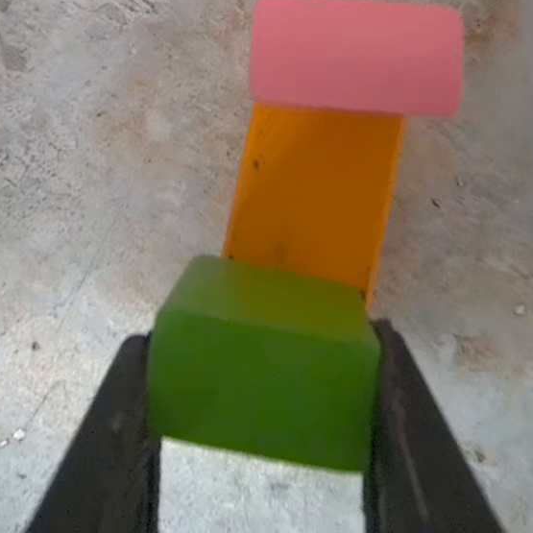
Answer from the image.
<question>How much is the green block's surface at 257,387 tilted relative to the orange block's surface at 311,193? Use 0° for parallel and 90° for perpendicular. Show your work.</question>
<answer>Normal (right, down, forward): x=-0.04, y=0.29, z=-0.96
Other normal: x=-0.08, y=0.32, z=-0.94
Result: 3°</answer>
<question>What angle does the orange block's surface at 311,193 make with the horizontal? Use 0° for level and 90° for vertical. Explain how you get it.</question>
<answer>Normal (right, down, forward): x=-0.08, y=0.32, z=-0.94
Up: x=-0.07, y=0.32, z=-0.95
Result: 1°</answer>
